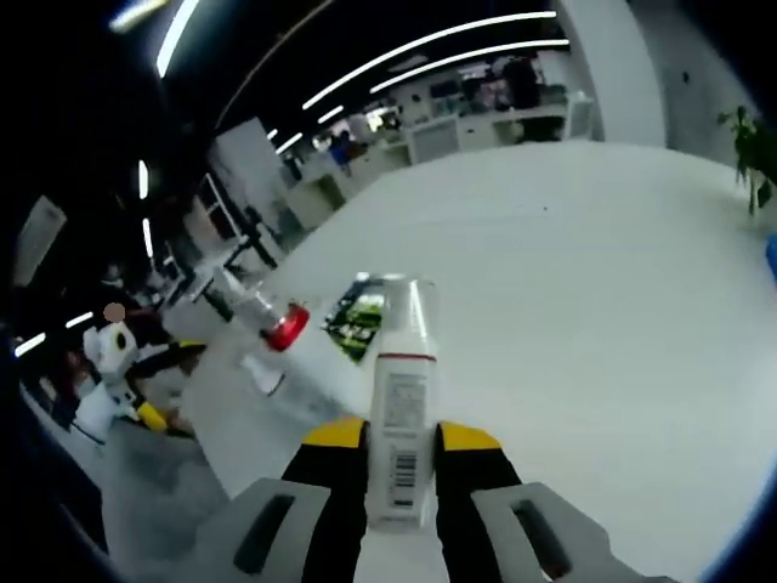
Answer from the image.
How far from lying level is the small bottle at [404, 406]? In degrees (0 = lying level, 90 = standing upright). 18 degrees
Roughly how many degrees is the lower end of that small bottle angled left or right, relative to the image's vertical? 3 degrees left
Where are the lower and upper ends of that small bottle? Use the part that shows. [397, 530] and [410, 278]
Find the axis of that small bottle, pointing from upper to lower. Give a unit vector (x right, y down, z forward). x=-0.08, y=0.86, z=-0.50
